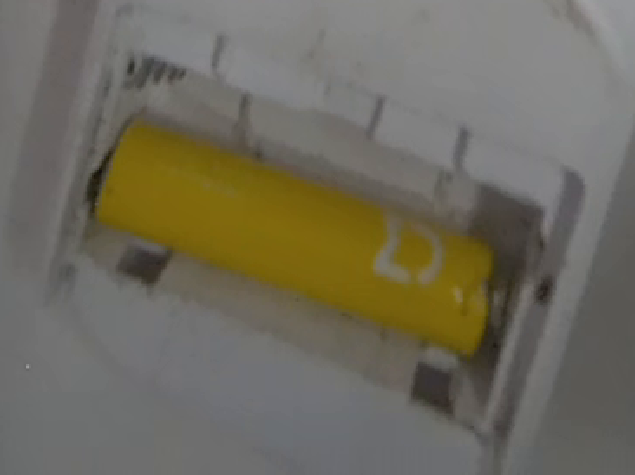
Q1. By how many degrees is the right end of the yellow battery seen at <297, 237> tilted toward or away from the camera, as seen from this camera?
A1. Toward by 2°.

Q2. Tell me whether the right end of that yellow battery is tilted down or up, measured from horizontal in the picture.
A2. Down.

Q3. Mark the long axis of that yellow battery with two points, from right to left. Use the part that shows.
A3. <490, 309> and <107, 167>

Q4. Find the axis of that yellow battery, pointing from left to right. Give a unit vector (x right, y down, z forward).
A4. [0.95, 0.30, -0.02]

